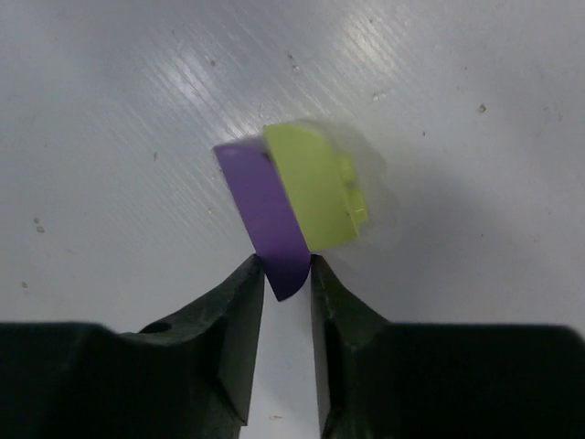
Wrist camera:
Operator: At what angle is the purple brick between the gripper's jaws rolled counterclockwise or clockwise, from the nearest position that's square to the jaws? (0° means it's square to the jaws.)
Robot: 26 deg counterclockwise
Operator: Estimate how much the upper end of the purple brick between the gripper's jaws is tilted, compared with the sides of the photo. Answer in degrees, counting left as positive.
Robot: 22
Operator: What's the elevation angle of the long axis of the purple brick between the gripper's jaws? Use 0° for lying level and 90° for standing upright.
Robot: 2 deg
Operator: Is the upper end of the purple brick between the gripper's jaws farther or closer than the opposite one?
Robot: Closer
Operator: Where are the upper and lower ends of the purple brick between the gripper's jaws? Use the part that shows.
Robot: (235, 138) and (299, 293)
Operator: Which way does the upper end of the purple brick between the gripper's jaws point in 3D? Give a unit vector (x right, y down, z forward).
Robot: (-0.36, -0.91, -0.20)
